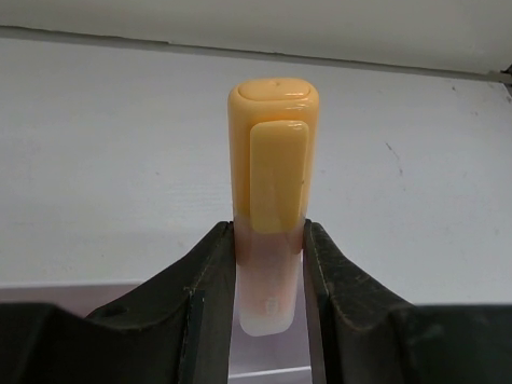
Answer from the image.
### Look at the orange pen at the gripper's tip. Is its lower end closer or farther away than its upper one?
farther away

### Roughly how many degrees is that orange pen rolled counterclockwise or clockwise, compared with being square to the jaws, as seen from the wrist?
4° clockwise

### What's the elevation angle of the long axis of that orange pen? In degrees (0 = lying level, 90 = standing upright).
68°

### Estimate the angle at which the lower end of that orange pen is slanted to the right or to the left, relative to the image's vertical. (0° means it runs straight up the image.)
2° to the left

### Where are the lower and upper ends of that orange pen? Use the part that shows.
x=263, y=335 and x=272, y=77

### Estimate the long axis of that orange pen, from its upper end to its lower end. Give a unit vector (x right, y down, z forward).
(0.00, 0.71, 0.70)

